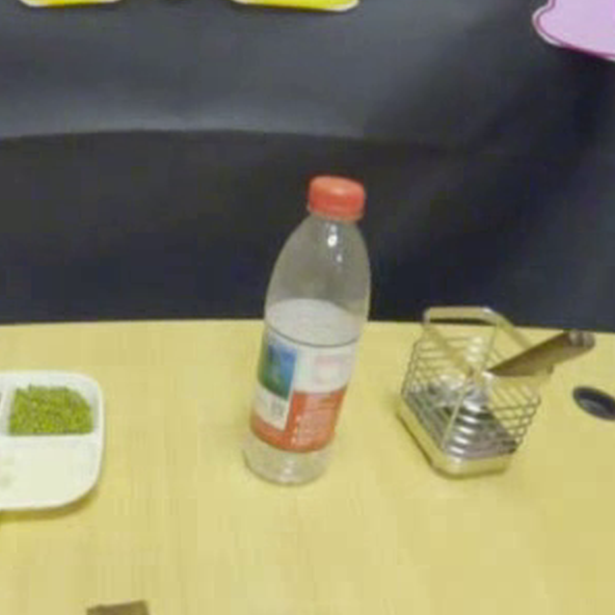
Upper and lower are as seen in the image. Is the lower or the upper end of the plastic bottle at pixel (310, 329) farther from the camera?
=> lower
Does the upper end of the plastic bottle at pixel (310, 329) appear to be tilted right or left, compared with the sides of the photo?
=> right
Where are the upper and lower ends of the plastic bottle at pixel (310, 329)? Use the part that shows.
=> (339, 177) and (275, 482)
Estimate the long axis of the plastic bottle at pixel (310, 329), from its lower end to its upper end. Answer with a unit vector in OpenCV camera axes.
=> [0.17, -0.93, -0.32]
